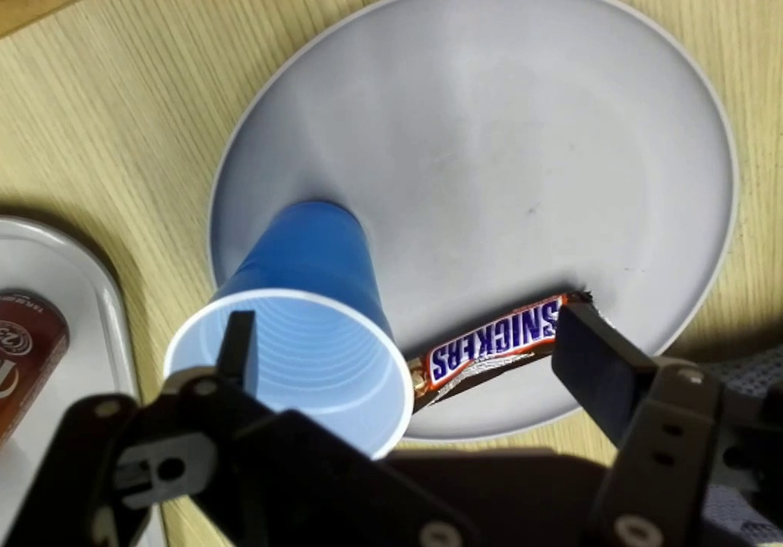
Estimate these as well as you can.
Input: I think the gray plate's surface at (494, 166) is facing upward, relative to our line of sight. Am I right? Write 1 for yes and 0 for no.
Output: 0
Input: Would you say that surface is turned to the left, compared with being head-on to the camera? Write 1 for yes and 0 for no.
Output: 0
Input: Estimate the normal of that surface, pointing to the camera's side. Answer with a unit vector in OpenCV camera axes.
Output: x=0.08, y=0.51, z=-0.86
